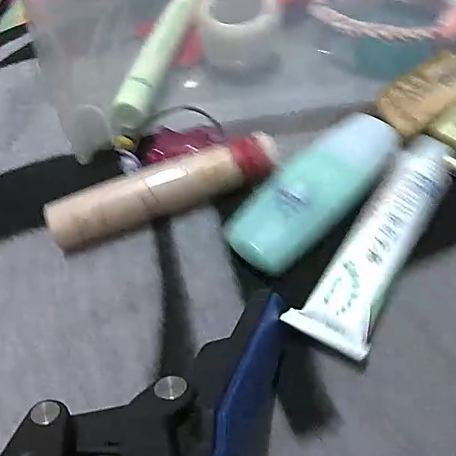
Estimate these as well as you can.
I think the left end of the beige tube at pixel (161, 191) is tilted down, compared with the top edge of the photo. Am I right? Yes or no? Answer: yes
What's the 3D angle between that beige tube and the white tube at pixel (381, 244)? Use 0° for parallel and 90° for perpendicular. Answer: 32 degrees
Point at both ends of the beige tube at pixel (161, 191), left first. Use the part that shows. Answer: (49, 236) and (277, 149)
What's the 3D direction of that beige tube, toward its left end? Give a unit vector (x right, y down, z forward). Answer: (-0.93, 0.36, -0.08)
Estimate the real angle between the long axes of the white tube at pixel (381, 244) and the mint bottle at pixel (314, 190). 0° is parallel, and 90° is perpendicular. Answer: 9 degrees
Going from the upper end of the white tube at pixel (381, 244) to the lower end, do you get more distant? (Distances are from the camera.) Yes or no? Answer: no
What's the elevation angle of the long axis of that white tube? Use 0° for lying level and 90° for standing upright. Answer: 4 degrees
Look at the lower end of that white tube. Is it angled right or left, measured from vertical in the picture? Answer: left
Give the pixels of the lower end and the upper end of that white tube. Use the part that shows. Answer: (321, 344) and (440, 142)
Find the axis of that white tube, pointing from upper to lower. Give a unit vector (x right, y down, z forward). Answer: (-0.60, 0.72, -0.35)
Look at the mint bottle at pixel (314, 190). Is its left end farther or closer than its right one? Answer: closer
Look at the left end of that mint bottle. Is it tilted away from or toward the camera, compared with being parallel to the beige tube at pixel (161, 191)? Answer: toward
